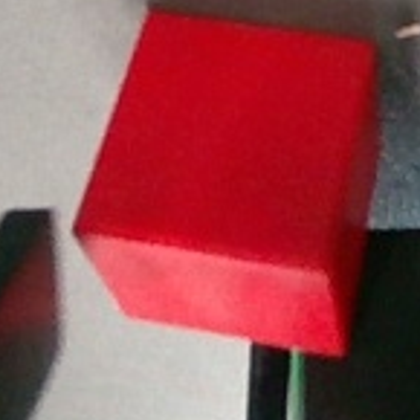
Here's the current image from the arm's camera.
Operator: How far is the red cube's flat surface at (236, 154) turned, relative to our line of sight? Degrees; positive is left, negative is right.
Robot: 5
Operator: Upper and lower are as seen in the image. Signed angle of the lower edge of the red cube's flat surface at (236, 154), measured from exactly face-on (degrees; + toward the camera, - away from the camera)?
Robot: 28
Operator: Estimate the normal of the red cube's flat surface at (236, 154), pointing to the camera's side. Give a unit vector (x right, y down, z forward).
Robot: x=-0.10, y=-0.43, z=-0.90
